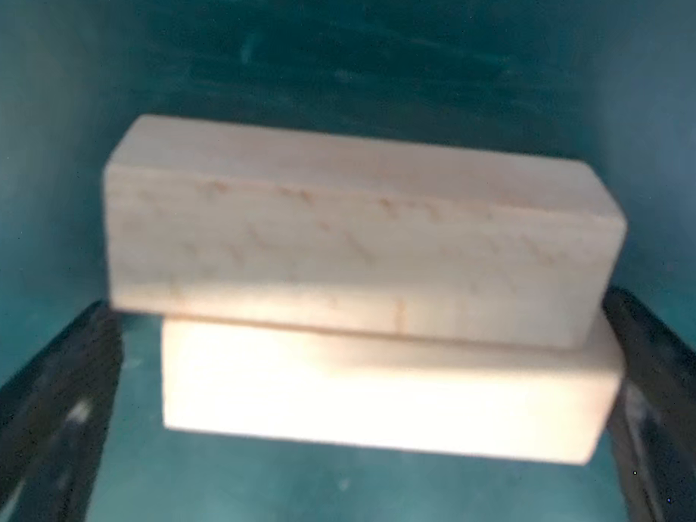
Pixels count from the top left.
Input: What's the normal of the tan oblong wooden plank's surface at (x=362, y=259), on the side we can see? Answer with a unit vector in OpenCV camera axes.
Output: [0.00, 0.64, -0.77]
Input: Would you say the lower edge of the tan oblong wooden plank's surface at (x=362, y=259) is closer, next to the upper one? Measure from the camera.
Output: No.
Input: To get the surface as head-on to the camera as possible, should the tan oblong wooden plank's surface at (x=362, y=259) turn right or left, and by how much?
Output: Turn it 2 deg left.
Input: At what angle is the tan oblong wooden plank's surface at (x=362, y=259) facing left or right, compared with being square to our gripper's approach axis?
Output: 1 deg left.
